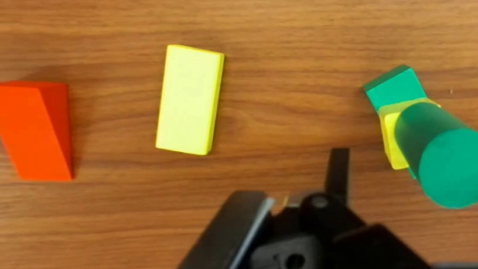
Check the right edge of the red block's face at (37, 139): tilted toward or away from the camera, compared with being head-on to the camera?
toward the camera
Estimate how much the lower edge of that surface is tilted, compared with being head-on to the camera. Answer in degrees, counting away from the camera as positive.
35
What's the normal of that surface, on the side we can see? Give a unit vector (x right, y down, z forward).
[-0.10, 0.52, -0.85]
